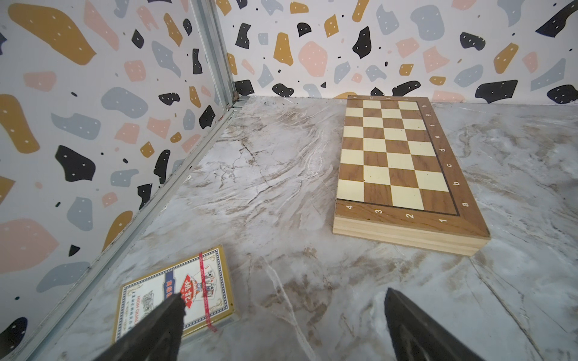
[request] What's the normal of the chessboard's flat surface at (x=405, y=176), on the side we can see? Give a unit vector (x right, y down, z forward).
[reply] [-0.04, -0.72, -0.70]
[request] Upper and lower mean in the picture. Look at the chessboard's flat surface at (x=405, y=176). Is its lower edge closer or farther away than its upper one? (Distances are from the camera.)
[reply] closer
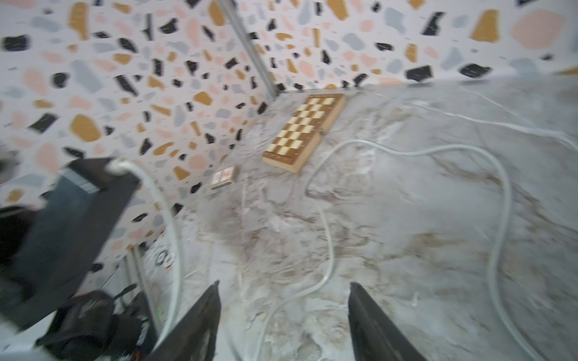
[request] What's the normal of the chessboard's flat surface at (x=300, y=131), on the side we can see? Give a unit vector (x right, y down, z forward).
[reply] [-0.44, -0.59, -0.67]
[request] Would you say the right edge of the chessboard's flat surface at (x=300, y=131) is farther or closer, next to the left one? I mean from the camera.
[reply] closer
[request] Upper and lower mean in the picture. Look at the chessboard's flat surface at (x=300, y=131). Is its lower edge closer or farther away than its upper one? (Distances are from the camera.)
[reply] closer
